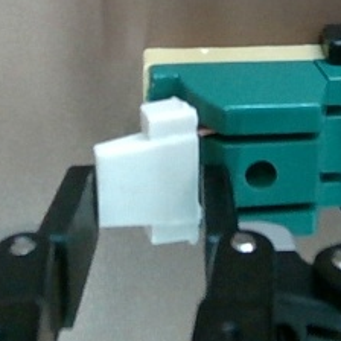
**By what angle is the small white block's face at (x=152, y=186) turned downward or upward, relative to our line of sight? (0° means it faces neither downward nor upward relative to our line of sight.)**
26 degrees down

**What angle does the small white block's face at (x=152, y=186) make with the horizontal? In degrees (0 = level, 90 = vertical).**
5 degrees

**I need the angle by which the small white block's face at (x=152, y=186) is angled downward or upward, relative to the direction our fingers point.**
1 degree down

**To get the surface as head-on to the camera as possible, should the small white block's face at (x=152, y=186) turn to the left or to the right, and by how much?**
turn it 5 degrees left

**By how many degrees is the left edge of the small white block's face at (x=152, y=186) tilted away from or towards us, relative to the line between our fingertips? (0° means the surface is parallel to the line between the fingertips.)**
7 degrees towards

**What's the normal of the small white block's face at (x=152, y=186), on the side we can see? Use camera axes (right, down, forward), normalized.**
(0.10, 0.42, -0.90)

